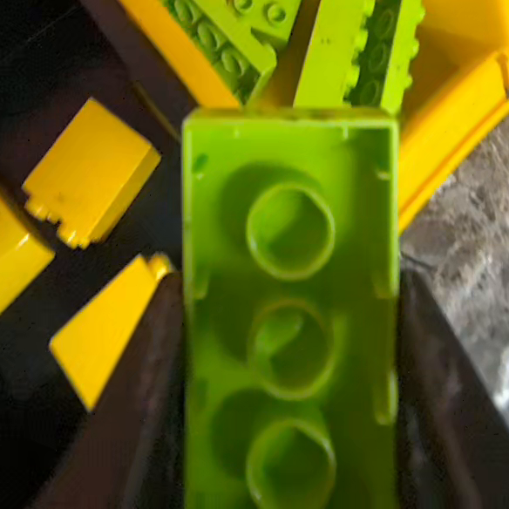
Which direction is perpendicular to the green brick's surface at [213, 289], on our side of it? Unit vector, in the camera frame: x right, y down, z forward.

[-0.07, 0.28, -0.96]

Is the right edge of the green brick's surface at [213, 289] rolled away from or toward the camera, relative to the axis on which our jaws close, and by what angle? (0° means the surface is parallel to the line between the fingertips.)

2° toward the camera

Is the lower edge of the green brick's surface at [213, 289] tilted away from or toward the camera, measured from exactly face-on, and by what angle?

19° away from the camera

